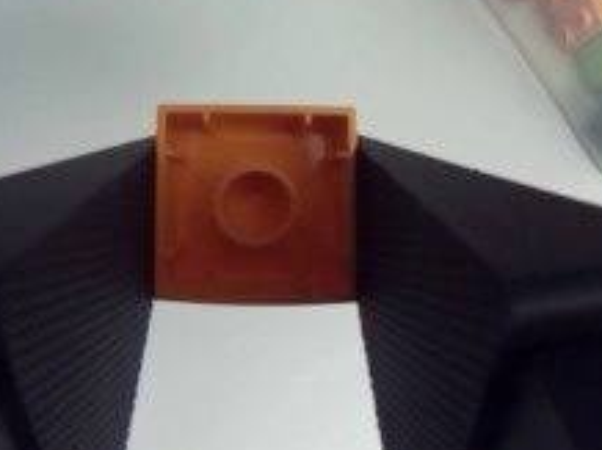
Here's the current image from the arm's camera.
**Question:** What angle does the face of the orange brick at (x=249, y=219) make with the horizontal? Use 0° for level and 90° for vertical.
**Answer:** 13 degrees

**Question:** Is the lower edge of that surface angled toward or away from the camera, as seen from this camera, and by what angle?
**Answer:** 6 degrees away

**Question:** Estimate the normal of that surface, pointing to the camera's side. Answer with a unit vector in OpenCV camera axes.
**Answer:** [-0.01, 0.11, -0.99]

